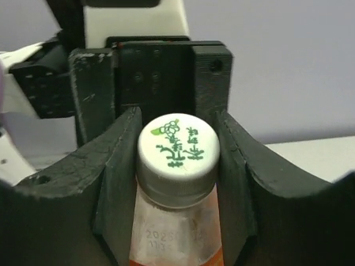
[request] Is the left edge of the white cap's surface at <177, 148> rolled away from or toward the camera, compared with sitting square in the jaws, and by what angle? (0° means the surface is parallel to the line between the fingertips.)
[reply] 3° toward the camera
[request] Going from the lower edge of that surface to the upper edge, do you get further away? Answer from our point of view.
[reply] yes
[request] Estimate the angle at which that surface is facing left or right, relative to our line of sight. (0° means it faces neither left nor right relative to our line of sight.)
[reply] 3° right
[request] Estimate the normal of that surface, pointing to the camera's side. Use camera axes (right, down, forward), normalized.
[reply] (0.05, -0.56, -0.83)
